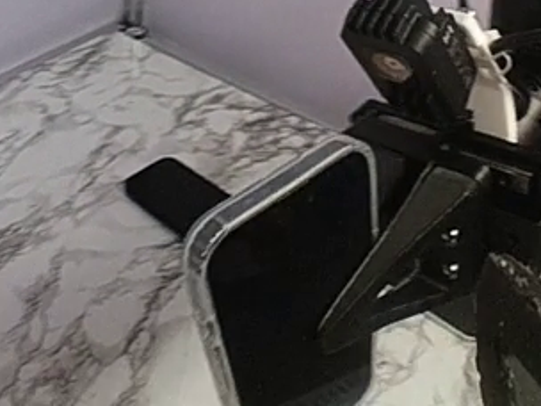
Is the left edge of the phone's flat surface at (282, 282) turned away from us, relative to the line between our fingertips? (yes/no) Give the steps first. Normal (right, down, forward): [0.57, 0.38, -0.73]
Line between the fingertips: [1.00, -0.03, 0.07]
Result: No.
